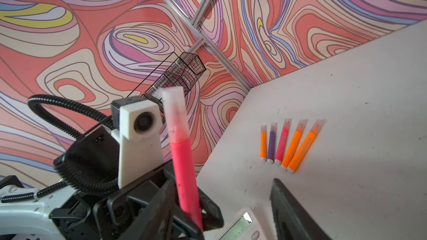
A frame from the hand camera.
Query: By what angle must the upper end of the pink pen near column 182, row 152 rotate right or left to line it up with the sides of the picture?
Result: turn it 9 deg right
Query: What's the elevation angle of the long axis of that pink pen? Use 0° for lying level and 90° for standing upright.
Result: 51 deg
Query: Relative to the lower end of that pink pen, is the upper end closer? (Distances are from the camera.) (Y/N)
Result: Y
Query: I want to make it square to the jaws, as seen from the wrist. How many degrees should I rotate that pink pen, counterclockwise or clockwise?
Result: turn it 7 deg clockwise
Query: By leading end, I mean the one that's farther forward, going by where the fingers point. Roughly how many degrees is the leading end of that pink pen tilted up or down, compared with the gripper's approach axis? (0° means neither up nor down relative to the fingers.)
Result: 73 deg up
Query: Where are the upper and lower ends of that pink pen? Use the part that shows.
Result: column 171, row 87 and column 194, row 233
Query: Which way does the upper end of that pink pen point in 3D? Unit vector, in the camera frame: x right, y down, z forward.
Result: [-0.13, -0.95, -0.29]
